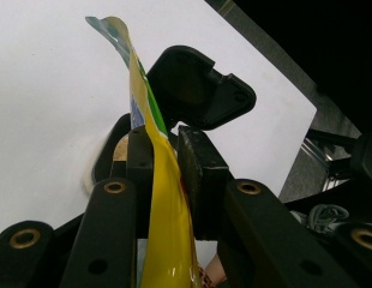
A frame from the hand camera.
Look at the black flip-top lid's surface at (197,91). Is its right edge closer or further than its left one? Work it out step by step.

Normal (right, down, forward): [-0.29, 0.84, -0.46]
Result: Closer.

